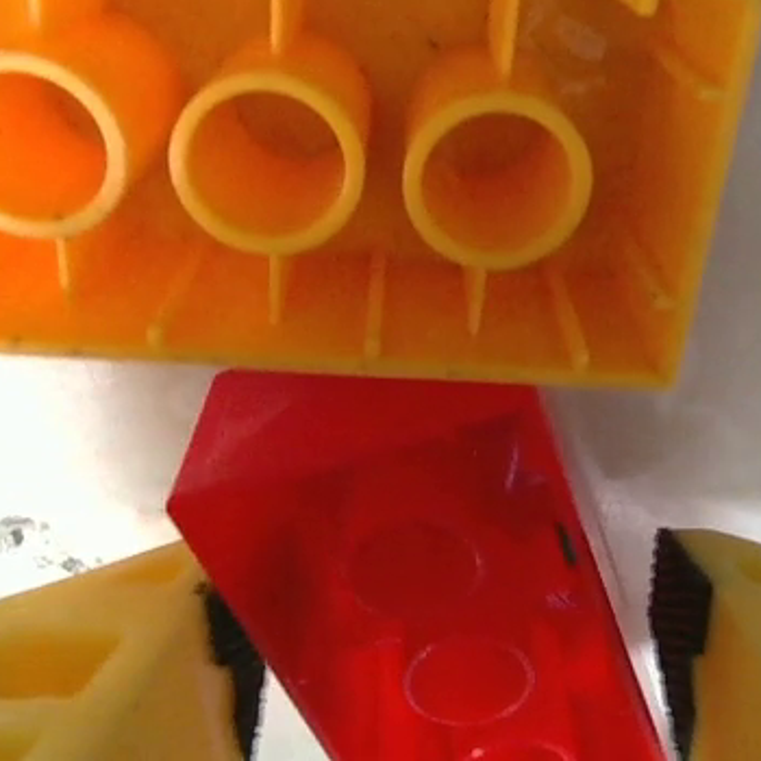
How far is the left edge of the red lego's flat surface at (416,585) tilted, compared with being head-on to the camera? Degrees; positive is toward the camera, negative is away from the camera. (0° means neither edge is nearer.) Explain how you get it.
Normal (right, down, forward): (0.01, 0.53, -0.85)
Result: 5
